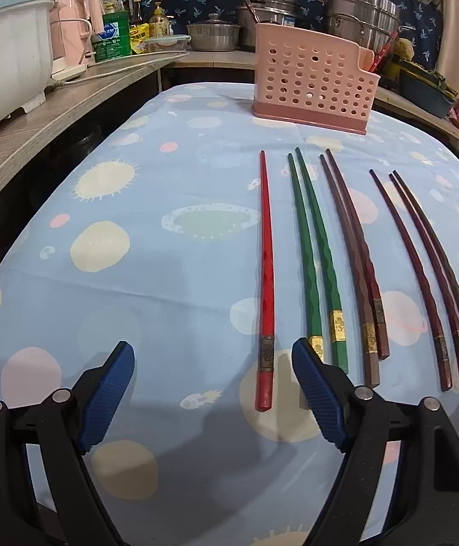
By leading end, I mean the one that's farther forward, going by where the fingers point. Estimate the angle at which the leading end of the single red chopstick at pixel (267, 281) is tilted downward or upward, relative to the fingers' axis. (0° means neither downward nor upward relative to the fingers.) upward by 40 deg
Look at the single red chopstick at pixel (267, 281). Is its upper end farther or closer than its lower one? farther
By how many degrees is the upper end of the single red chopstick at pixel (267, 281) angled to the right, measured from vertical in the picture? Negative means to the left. 0
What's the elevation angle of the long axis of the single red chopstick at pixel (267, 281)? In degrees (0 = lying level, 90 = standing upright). 0 deg
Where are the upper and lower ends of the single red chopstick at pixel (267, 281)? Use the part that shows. (261, 150) and (262, 411)
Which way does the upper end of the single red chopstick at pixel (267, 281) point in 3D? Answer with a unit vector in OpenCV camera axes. x=0.08, y=-0.81, z=0.58
